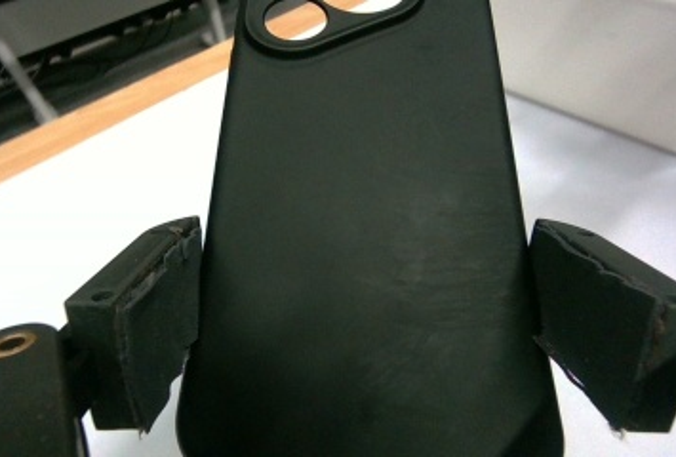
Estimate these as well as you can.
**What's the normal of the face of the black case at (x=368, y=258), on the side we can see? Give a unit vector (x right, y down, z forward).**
x=-0.07, y=-0.33, z=-0.94

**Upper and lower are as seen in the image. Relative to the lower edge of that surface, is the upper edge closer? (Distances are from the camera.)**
no

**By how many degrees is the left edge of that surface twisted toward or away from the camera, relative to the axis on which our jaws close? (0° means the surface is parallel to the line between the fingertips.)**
5 degrees away

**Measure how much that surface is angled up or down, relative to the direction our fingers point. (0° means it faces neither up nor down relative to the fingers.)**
37 degrees up

